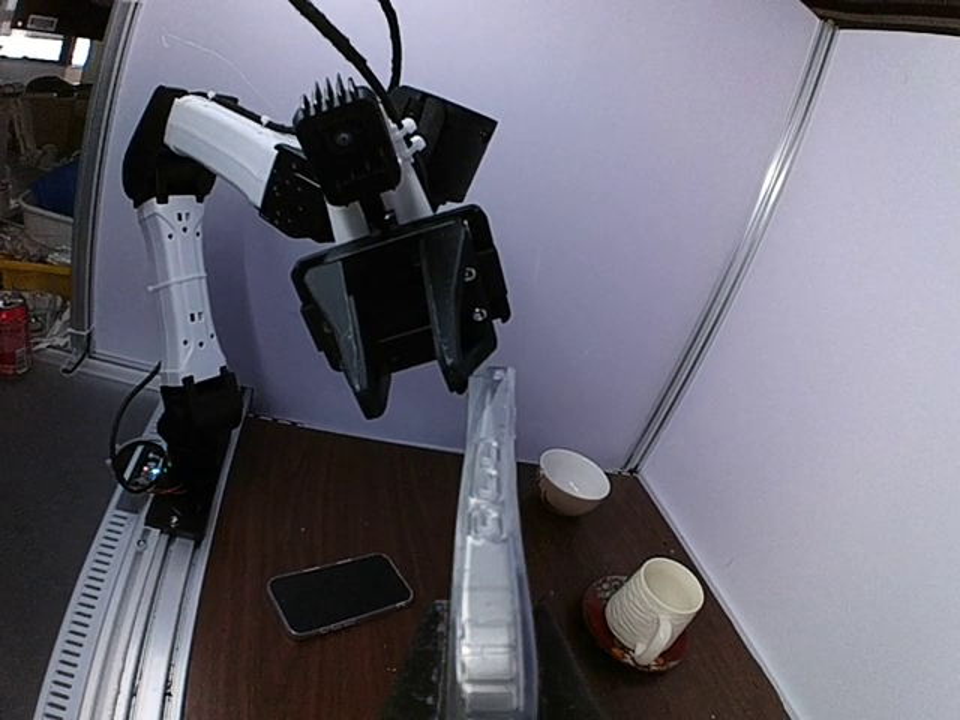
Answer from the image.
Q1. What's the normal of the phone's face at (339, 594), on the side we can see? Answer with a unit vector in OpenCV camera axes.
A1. x=0.35, y=-0.85, z=-0.40

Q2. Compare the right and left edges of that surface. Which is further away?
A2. Right

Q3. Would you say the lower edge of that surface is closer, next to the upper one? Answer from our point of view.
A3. Yep

